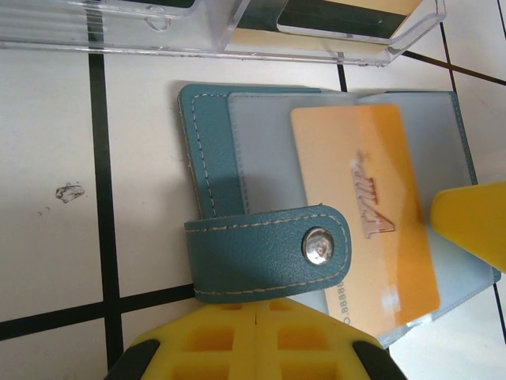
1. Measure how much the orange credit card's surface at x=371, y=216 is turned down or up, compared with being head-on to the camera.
6 deg up
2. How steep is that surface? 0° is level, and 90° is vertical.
5 deg
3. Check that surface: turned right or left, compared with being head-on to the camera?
Right
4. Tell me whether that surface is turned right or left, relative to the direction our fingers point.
Right
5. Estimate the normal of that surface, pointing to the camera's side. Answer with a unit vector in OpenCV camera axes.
[0.42, -0.14, -0.90]
